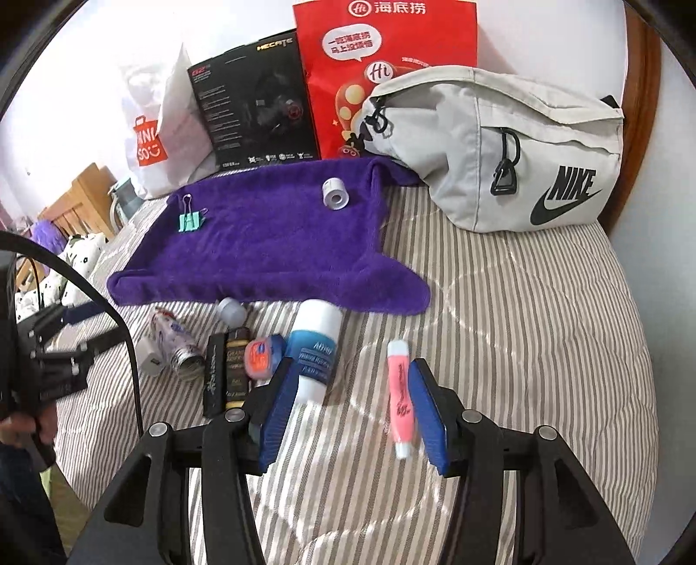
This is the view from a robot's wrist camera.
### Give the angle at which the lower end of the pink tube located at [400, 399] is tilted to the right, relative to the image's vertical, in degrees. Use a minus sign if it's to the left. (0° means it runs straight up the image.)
3

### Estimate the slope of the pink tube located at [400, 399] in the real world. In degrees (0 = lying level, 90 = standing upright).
4°

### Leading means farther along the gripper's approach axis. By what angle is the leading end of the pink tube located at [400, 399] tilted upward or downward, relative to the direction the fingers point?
44° upward

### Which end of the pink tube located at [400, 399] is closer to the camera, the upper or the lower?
The lower end

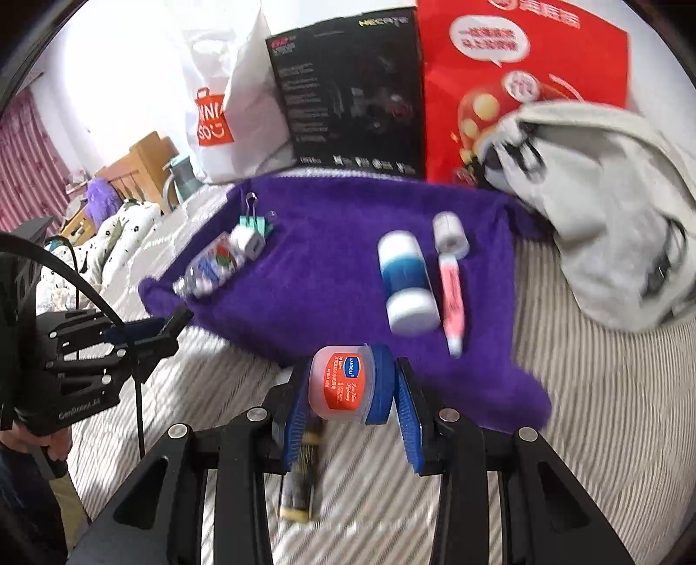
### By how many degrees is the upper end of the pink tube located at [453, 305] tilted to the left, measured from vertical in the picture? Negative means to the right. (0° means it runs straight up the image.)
3

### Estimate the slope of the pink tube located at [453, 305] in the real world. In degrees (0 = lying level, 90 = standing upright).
2°

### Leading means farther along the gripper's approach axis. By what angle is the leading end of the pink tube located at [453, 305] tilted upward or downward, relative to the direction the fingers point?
42° upward

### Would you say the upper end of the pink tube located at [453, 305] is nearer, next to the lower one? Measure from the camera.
No

